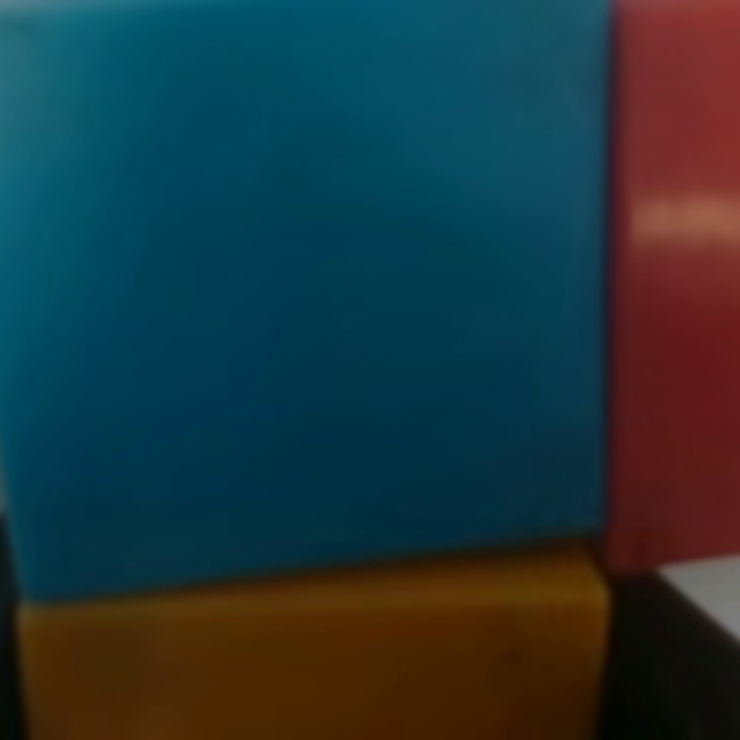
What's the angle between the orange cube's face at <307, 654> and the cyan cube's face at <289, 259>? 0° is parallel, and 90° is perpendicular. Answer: 3°
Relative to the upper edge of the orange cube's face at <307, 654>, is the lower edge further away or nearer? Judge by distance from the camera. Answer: further away
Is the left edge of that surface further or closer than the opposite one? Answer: closer
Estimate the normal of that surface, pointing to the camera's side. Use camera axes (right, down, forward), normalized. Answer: [0.17, 0.44, -0.88]
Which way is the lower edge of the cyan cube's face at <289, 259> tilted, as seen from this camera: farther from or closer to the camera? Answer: farther from the camera
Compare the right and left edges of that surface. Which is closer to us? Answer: the left edge
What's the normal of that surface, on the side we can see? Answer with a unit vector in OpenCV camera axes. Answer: [0.20, 0.47, -0.86]
